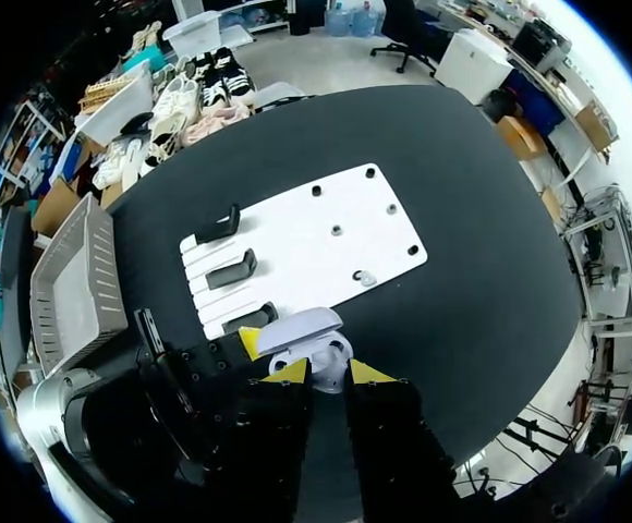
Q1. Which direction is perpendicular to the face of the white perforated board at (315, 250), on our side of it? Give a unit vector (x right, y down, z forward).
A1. (0.00, -0.21, -0.98)

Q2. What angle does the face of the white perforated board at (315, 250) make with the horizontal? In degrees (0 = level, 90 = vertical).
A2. 0 deg

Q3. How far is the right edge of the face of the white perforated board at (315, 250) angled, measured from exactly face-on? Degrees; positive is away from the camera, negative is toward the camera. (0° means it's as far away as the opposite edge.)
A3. 0

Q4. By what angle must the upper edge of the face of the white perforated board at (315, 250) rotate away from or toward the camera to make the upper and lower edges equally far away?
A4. turn it toward the camera by 15 deg

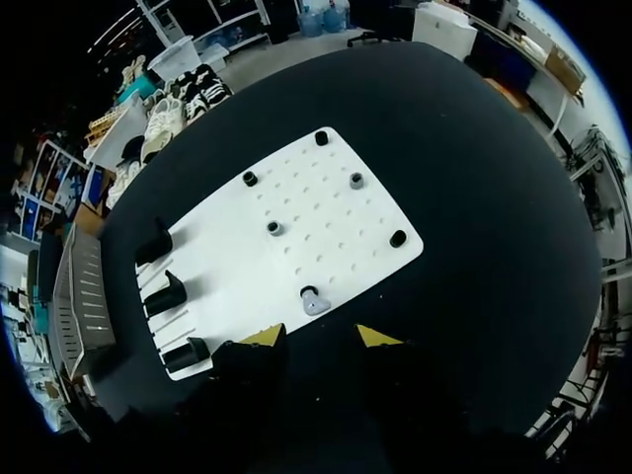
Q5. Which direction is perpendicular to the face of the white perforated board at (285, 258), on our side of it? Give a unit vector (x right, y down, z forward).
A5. (-0.15, -0.26, -0.96)

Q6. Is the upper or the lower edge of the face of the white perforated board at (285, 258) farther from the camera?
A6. upper

